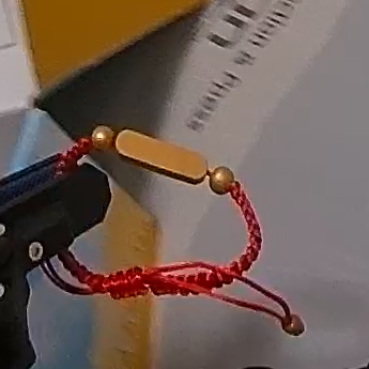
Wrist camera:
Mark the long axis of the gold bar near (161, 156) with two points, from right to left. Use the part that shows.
(208, 174) and (114, 138)
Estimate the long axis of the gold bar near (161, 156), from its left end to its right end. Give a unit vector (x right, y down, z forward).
(0.93, 0.30, -0.24)
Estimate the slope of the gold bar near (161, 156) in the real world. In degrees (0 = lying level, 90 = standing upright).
28 degrees
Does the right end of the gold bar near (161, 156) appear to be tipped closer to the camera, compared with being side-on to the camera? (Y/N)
Y
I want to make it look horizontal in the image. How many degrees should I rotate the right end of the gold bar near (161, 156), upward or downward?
Turn it 21 degrees upward
